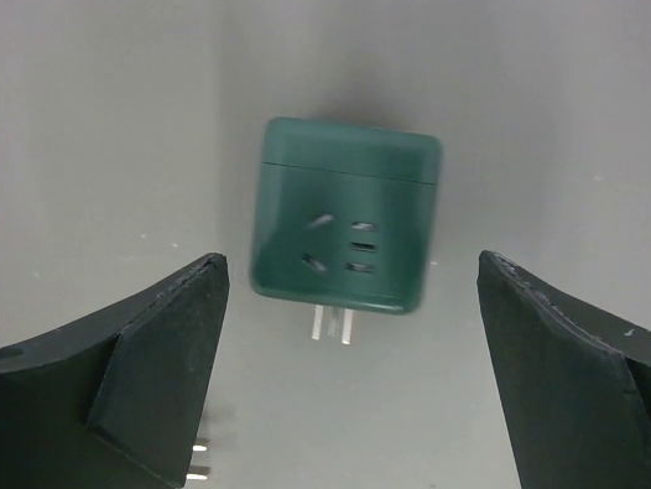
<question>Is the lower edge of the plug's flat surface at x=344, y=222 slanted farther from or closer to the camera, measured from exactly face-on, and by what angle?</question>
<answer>7° farther.</answer>
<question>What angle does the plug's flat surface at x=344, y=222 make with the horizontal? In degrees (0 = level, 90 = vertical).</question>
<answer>1°.</answer>
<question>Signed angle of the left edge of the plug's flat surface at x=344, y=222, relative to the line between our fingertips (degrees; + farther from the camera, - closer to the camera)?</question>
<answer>2</answer>
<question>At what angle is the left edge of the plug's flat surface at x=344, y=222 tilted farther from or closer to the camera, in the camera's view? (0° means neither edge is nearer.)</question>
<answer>3° farther.</answer>
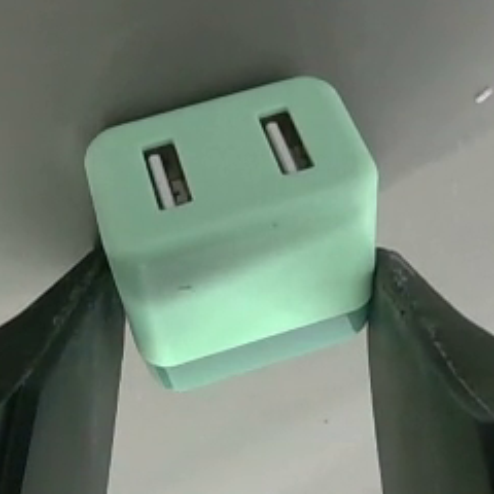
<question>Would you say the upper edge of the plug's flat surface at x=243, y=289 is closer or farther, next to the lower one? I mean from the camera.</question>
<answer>Closer.</answer>
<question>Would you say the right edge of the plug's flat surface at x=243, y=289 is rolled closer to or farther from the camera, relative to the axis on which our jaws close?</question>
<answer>Farther.</answer>
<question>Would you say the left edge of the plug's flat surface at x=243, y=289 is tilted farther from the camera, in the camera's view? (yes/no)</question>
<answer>No.</answer>
